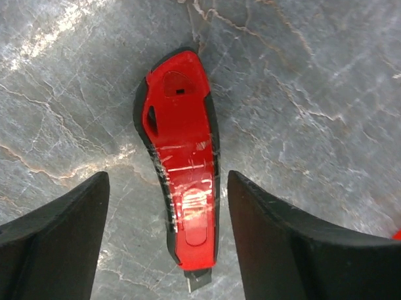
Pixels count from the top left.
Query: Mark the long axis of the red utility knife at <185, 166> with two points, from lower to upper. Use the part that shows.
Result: <203, 289> and <167, 50>
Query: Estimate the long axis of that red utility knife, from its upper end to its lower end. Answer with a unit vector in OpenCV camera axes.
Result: [0.10, 0.86, 0.49]
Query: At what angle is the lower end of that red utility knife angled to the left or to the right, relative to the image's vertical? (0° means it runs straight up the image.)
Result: 8 deg right
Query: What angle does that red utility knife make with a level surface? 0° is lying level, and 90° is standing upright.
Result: 1 deg
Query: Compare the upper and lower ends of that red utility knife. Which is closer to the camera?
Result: Upper
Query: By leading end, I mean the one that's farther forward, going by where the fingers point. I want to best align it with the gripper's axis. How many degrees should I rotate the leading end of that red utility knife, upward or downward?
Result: Turn it 67 deg down
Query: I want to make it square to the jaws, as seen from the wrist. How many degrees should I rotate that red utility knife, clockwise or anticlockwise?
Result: Turn it 9 deg clockwise
